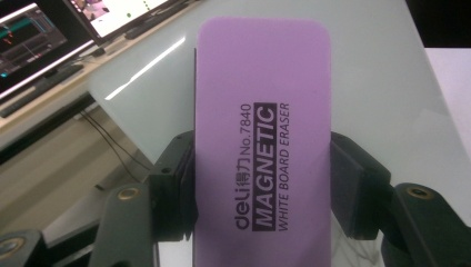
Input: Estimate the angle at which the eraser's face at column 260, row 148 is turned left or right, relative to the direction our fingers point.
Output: right by 3°
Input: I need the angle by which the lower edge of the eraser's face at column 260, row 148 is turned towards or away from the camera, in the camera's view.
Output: away by 4°
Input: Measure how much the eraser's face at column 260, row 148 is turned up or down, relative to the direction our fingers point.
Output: up by 17°
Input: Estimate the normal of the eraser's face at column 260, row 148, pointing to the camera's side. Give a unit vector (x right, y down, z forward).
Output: [0.05, 0.01, -1.00]
